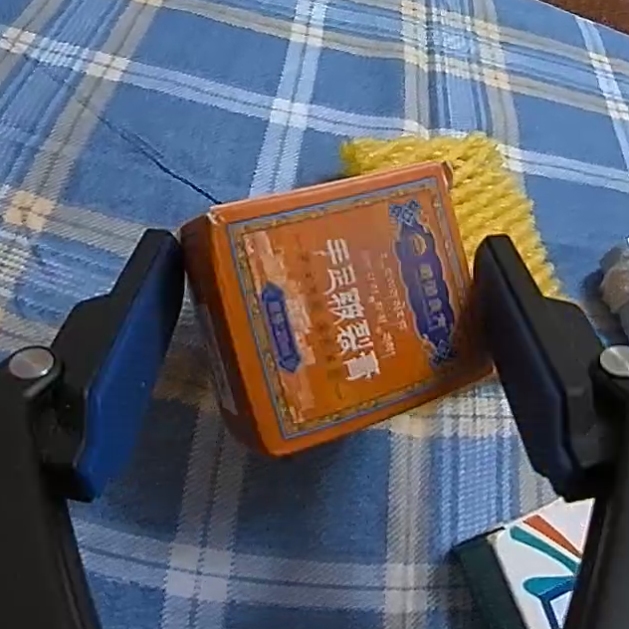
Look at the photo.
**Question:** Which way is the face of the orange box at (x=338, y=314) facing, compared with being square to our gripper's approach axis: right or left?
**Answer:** right

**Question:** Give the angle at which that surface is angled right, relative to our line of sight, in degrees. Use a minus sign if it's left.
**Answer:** 18

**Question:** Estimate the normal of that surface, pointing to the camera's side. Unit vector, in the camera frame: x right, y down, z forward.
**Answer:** [0.28, 0.00, -0.96]

